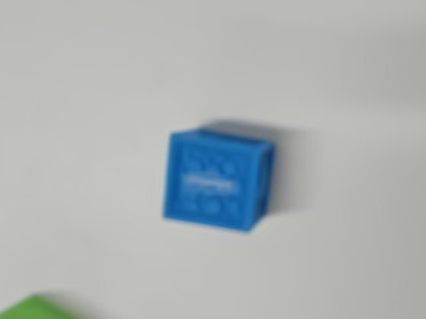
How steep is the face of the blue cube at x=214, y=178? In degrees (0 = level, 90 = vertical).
1 degree
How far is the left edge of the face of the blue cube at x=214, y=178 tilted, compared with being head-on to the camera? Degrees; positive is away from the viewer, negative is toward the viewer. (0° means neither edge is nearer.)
15
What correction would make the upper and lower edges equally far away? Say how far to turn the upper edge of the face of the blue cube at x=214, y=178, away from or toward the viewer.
turn it 7 degrees away from the viewer
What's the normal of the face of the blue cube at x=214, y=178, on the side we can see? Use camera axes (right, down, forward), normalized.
x=-0.26, y=0.09, z=-0.96
